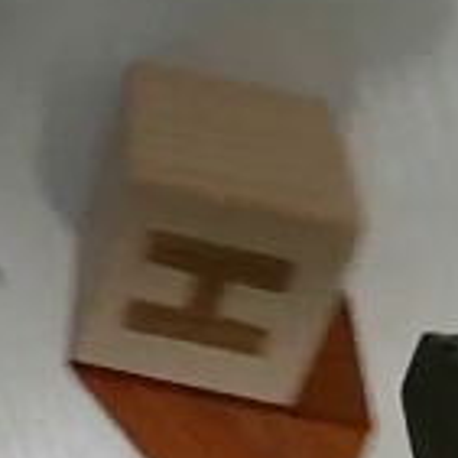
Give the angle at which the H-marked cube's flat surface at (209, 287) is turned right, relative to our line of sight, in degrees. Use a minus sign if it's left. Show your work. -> Normal (right, down, forward): x=0.04, y=0.55, z=-0.84
Result: 2
